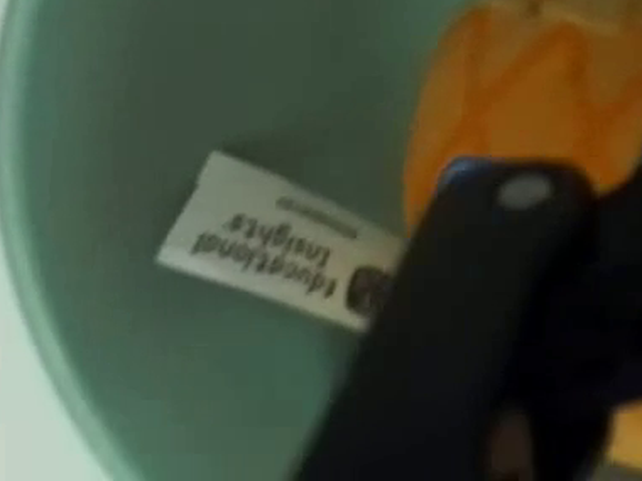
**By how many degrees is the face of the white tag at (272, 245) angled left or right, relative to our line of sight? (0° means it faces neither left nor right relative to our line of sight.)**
22 deg right

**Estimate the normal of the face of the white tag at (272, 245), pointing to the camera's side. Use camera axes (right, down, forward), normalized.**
x=0.41, y=-0.01, z=-0.91

